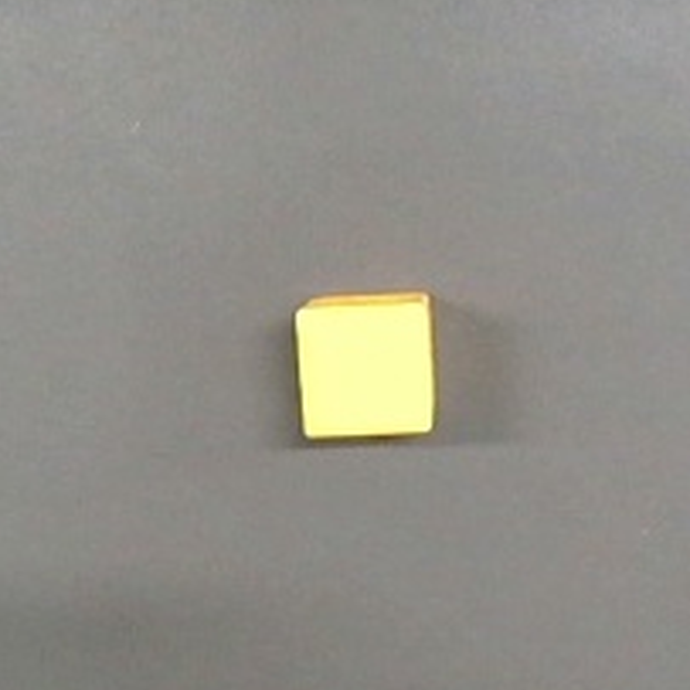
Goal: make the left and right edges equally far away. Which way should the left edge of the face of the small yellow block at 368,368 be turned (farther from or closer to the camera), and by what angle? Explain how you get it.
Normal (right, down, forward): [-0.05, 0.07, -1.00]
Result: turn it closer to the camera by 2 degrees
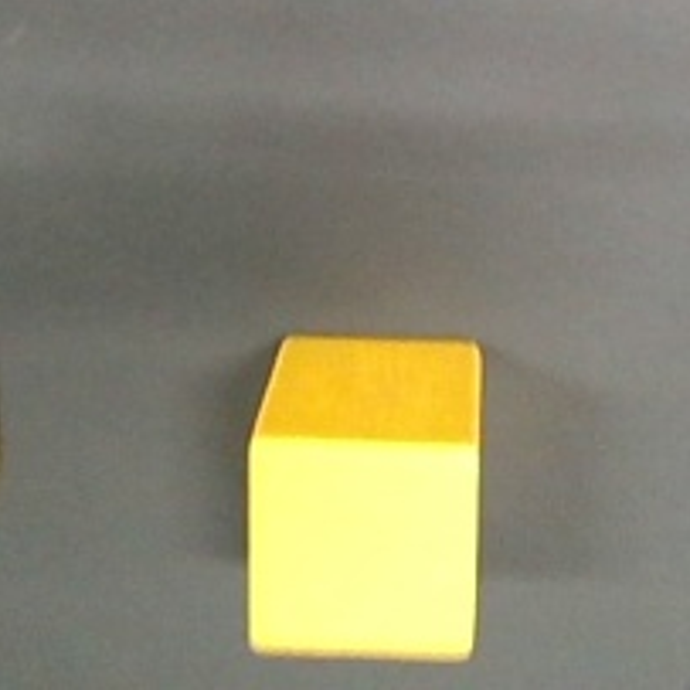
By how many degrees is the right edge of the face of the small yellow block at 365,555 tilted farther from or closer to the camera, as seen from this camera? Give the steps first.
Normal (right, down, forward): [-0.06, 0.43, -0.90]
Result: closer by 3 degrees
